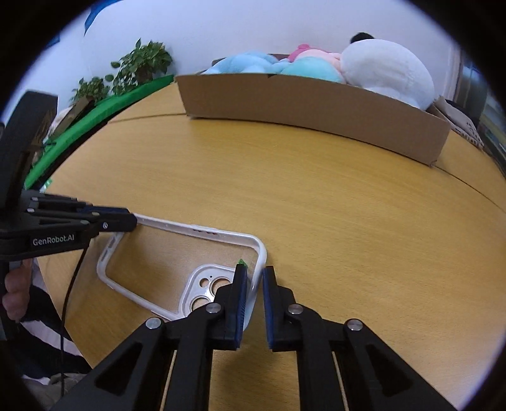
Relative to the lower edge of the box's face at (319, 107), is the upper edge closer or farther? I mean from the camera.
closer
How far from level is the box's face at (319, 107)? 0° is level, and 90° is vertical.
85 deg
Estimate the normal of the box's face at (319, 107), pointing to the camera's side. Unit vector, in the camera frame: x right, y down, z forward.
(-0.37, 0.77, -0.53)
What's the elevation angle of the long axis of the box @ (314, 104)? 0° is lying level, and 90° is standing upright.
2 deg
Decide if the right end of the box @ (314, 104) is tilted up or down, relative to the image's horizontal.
down
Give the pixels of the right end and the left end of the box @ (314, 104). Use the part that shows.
(443, 153) and (176, 97)
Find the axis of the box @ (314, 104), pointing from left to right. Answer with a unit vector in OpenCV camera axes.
(0.93, 0.26, -0.28)
